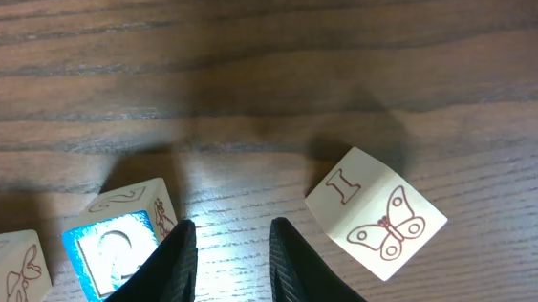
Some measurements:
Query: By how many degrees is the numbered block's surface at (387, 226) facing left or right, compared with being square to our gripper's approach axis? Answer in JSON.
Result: {"direction": "right", "degrees": 2}
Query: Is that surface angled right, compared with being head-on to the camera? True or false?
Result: True.
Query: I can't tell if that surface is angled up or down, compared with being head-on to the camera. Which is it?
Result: Down.
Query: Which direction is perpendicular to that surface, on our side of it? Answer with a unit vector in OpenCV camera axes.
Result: x=0.15, y=0.25, z=-0.96
